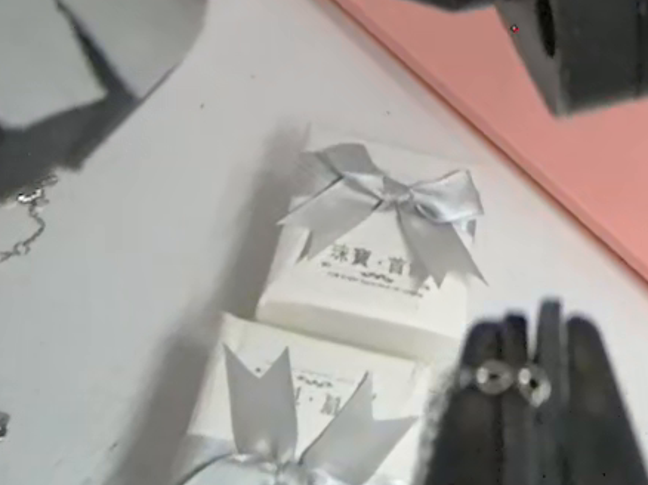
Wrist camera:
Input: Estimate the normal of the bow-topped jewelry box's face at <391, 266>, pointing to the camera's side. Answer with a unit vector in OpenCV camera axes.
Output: (0.15, -0.50, -0.85)
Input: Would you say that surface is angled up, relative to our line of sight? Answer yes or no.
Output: Yes.
